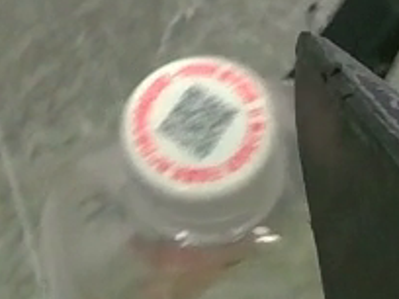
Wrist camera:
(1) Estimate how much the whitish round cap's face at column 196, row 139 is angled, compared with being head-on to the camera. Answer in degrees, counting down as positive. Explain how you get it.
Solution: Normal (right, down, forward): (0.01, -0.12, -0.99)
Result: -7
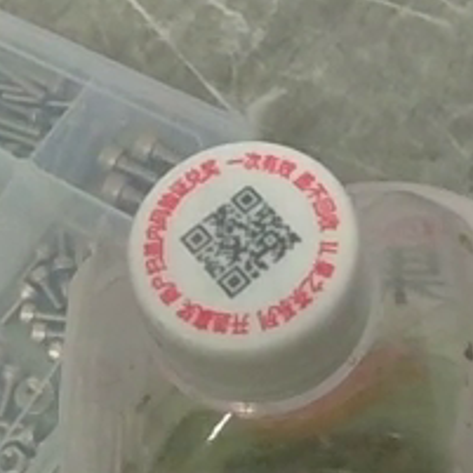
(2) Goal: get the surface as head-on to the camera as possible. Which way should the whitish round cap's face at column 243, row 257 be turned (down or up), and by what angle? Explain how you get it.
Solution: Normal (right, down, forward): (-0.13, -0.39, -0.91)
Result: turn it 22 degrees down
